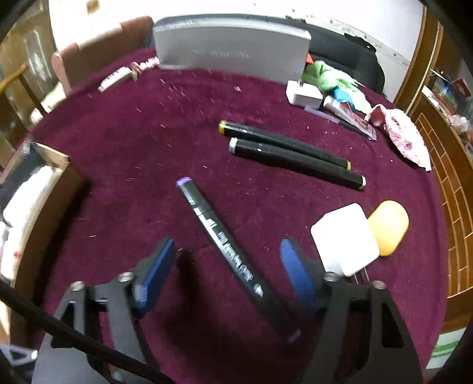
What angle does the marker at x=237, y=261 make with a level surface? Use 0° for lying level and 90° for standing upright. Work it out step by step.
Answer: Ends: upper x=182, y=177; lower x=296, y=338
Axis, lower to upper (right, down, forward): [-0.57, -0.72, 0.39]
Up: [0.06, -0.51, -0.86]
Result: 0°
